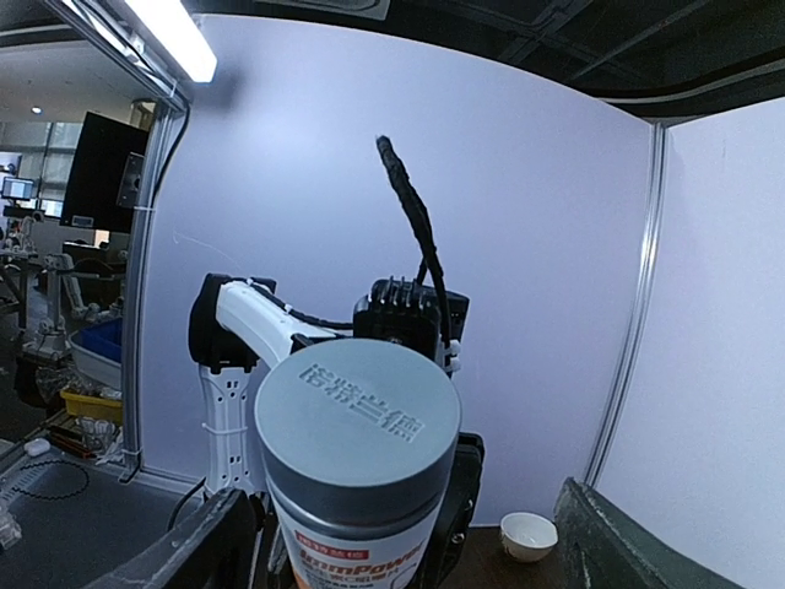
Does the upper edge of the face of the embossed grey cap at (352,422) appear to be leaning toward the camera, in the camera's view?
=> no
